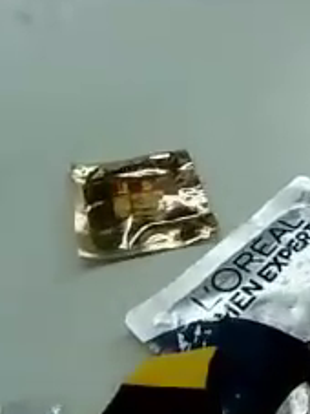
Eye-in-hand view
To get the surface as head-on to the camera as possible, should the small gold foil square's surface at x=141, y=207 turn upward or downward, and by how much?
Turn it 44 degrees down.

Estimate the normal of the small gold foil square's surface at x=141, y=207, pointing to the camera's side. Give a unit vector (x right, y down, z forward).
(-0.04, -0.69, -0.72)

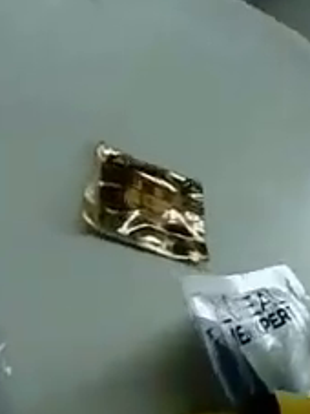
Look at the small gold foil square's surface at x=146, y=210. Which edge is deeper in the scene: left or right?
Right.

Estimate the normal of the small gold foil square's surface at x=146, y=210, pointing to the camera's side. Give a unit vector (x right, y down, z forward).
(0.42, -0.67, -0.61)

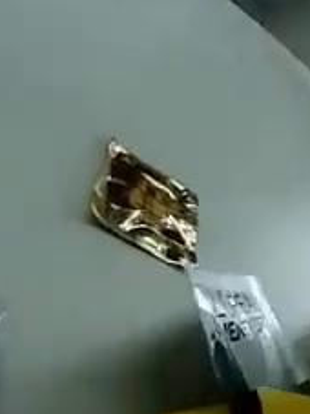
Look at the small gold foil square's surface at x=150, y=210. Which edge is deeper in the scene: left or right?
Right.

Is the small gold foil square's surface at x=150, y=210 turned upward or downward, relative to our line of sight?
Up.

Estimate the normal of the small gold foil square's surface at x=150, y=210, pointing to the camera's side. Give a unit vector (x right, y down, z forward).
(0.59, -0.57, -0.57)

